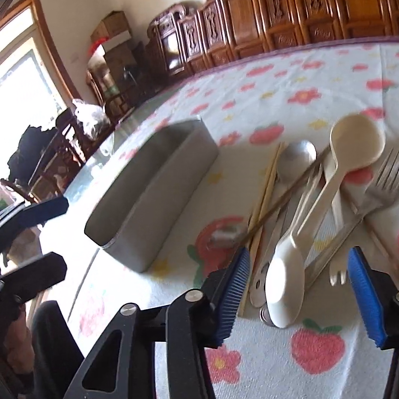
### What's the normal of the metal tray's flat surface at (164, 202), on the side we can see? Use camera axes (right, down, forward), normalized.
x=0.70, y=0.07, z=-0.71

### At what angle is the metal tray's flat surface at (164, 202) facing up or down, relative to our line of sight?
Down by 6°.

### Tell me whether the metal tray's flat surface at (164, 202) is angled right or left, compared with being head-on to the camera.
Right.

